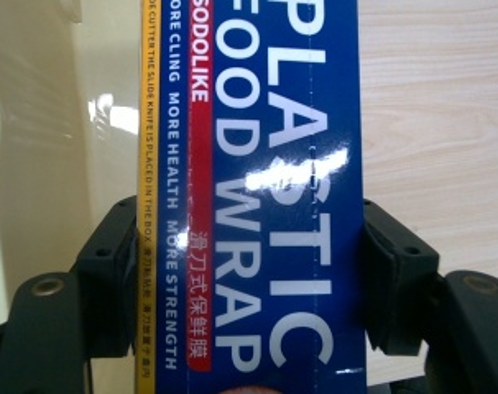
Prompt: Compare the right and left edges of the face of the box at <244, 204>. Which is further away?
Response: the right edge

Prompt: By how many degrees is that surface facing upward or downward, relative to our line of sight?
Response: 5° upward

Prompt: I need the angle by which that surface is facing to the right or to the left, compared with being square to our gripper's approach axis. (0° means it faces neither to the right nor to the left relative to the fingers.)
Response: 4° to the right

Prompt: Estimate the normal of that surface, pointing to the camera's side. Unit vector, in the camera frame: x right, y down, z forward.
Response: x=0.18, y=-0.10, z=-0.98

